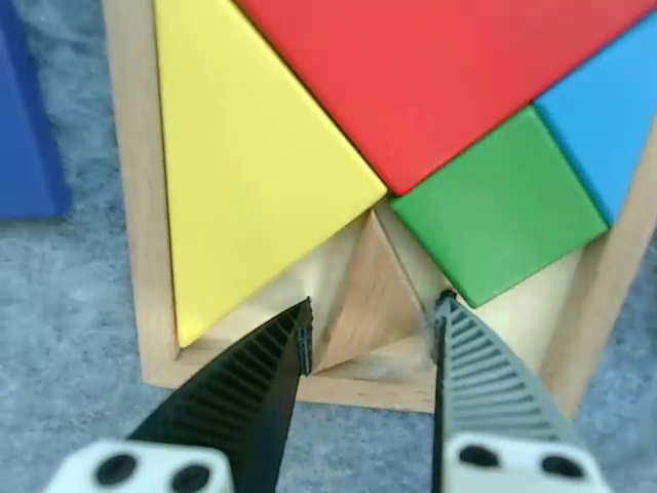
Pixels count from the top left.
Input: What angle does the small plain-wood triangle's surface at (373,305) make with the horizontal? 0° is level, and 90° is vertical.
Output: 5°
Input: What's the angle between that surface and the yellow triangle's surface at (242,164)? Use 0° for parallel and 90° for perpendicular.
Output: 1°
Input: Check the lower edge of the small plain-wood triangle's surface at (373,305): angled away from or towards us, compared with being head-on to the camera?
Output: away
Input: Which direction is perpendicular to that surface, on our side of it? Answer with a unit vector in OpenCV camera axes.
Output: x=-0.04, y=0.37, z=-0.93
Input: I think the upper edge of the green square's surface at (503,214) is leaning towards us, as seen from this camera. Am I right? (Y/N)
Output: Y
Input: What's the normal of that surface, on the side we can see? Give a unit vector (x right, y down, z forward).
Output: x=-0.04, y=0.38, z=-0.93
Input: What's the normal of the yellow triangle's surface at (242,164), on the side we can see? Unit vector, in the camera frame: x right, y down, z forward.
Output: x=-0.05, y=0.39, z=-0.92
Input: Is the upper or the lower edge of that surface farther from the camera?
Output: lower
